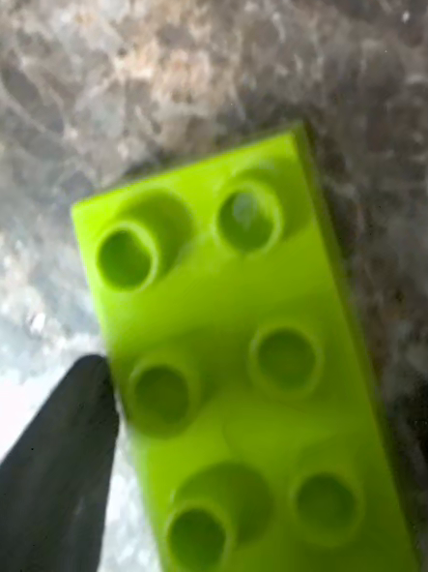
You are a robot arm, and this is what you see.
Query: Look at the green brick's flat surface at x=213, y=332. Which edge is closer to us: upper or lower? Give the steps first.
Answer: Normal (right, down, forward): x=-0.20, y=0.29, z=-0.94
Result: Upper.
